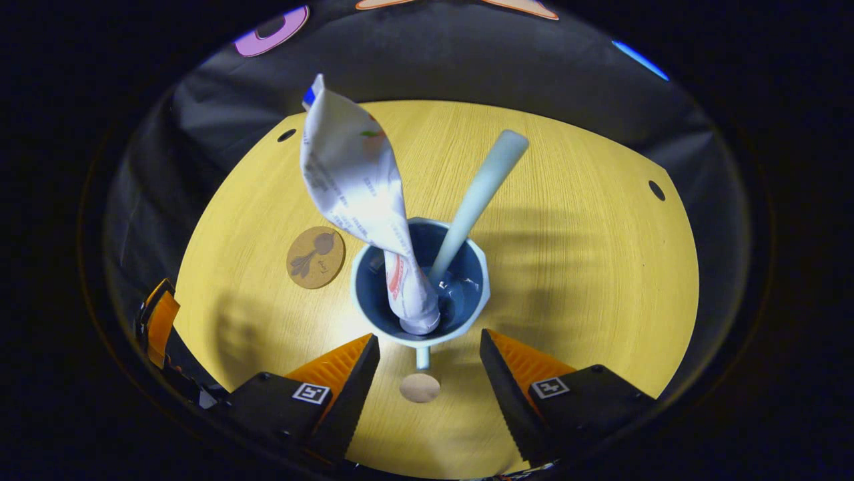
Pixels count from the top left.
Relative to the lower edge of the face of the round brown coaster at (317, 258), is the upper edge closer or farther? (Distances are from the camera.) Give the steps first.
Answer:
Normal (right, down, forward): (-0.08, -0.38, -0.92)
Result: farther
